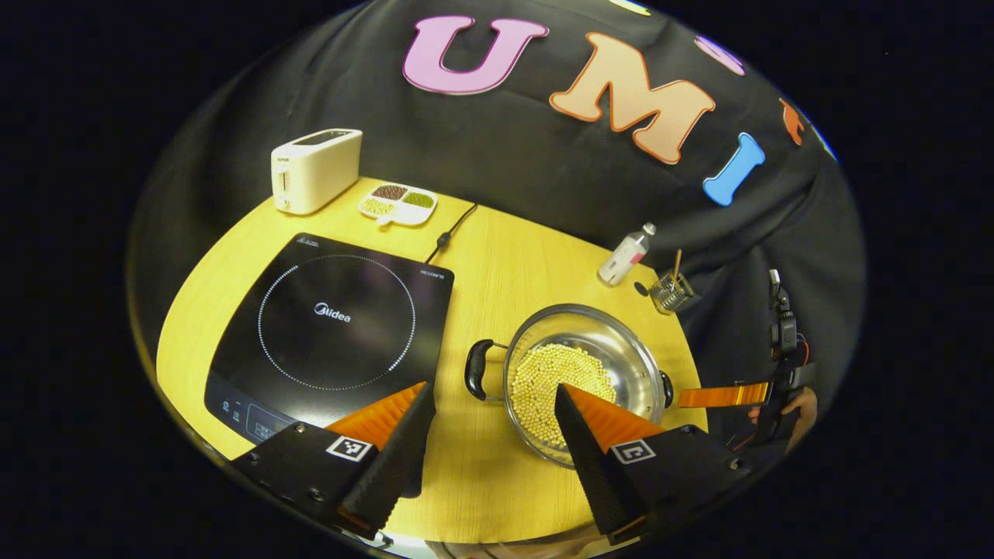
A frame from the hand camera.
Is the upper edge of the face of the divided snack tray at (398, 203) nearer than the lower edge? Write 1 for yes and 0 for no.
0
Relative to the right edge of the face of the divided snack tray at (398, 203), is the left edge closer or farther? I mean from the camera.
closer
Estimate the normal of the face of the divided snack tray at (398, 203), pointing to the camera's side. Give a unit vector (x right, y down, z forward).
(0.34, -0.64, -0.69)
